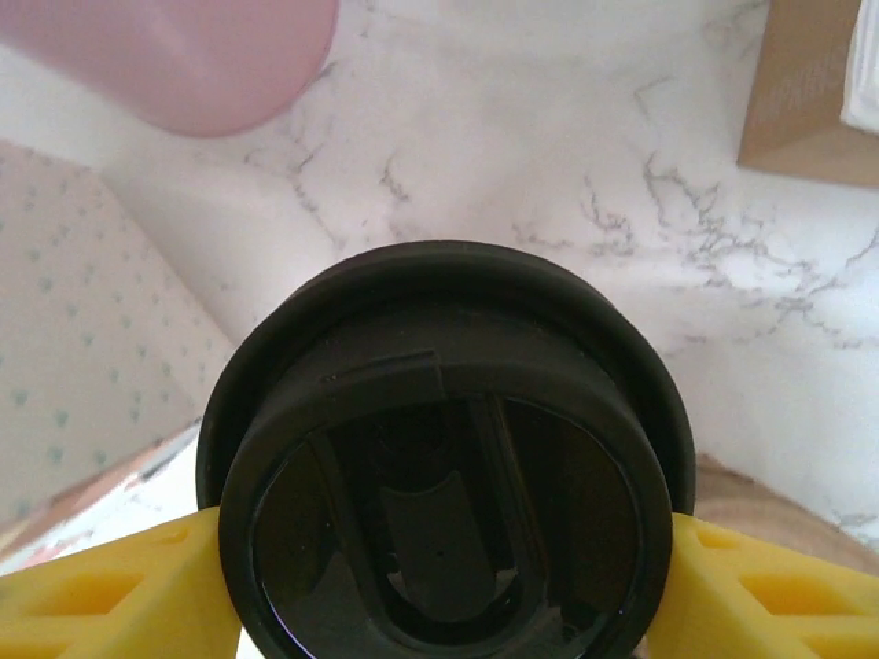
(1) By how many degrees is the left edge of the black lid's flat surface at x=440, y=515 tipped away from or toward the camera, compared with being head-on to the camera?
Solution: 0°
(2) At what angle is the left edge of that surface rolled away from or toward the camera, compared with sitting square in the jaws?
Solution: 0°
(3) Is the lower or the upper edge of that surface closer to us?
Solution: Upper
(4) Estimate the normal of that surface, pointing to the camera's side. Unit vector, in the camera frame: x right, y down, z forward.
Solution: [-0.01, 0.24, -0.97]
